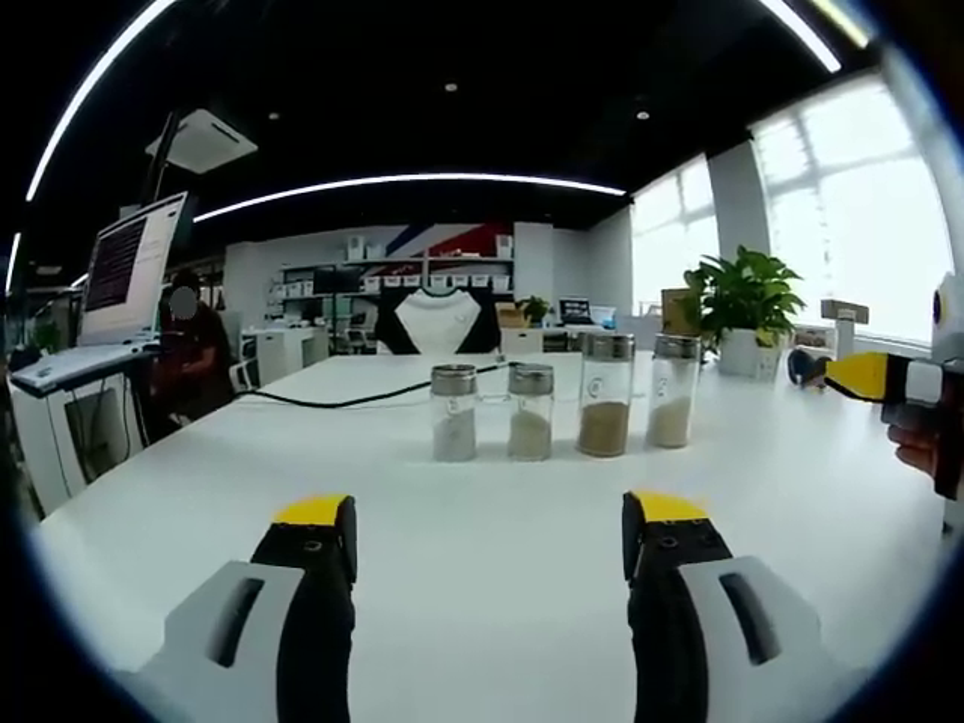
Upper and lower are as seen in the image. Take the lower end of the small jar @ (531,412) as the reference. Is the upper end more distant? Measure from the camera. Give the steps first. Ends: upper (531,363); lower (530,460)
Axis, lower to upper (right, down, forward): (-0.02, -0.99, -0.15)
Result: Nope
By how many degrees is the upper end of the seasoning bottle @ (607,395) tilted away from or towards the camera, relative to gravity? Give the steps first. Ends: upper (612,334); lower (598,456)
Axis, lower to upper (right, down, forward): (0.04, -0.99, -0.13)
Up: (0.00, -0.99, -0.15)
Result: Away from the camera by 2°
